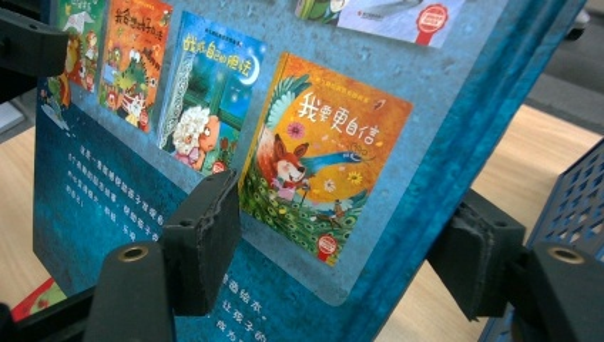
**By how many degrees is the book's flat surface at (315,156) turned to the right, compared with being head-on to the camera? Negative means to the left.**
-27

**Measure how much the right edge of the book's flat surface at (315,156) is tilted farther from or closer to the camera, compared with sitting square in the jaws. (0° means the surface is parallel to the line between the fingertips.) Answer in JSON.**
{"direction": "closer", "degrees": 30}

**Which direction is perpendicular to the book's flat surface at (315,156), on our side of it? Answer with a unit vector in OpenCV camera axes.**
x=-0.49, y=0.09, z=-0.87

